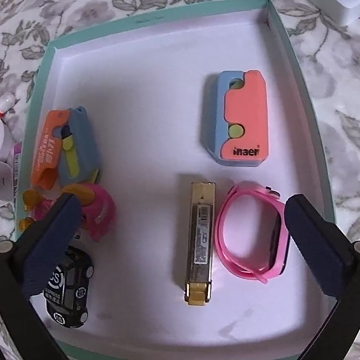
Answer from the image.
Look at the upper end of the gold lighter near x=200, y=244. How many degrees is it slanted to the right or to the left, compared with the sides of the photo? 3 degrees right
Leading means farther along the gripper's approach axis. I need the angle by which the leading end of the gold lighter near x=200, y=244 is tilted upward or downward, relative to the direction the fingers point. 53 degrees up
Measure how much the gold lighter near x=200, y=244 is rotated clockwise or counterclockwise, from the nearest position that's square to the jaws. 3 degrees CW
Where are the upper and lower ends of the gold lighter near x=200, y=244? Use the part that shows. x=202, y=182 and x=197, y=306
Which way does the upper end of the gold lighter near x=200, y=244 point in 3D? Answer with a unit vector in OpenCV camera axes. x=0.05, y=-0.99, z=0.15
